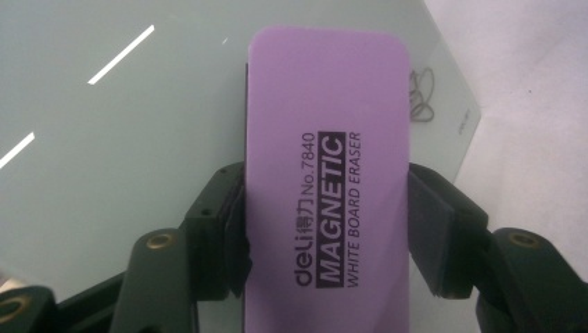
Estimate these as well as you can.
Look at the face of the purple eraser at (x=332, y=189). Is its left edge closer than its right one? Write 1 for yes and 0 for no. 1
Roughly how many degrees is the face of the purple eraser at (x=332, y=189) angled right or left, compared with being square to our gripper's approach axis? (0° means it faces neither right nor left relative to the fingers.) 7 degrees right
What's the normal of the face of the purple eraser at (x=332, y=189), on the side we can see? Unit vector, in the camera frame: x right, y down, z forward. [0.12, -0.09, -0.99]
